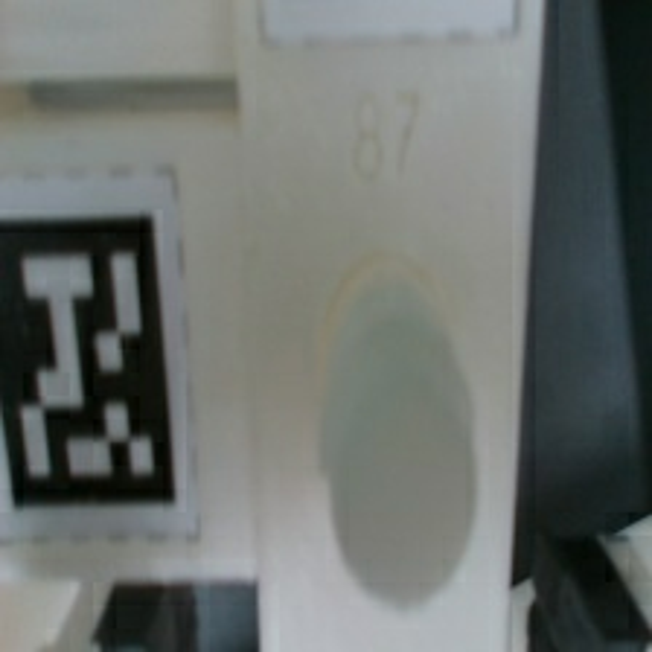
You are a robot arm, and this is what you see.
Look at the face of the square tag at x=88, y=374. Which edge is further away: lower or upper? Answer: The lower edge.
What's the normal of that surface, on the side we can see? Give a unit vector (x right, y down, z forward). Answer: (-0.03, 0.32, -0.95)
